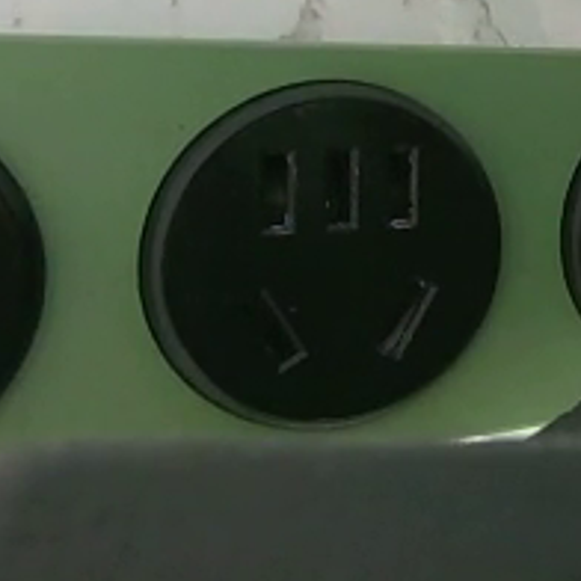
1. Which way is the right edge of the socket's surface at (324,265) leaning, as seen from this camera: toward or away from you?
away
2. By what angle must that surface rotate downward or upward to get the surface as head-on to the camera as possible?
turn it up by 6°
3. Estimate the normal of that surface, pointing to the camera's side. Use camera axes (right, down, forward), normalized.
[0.23, 0.12, -0.97]
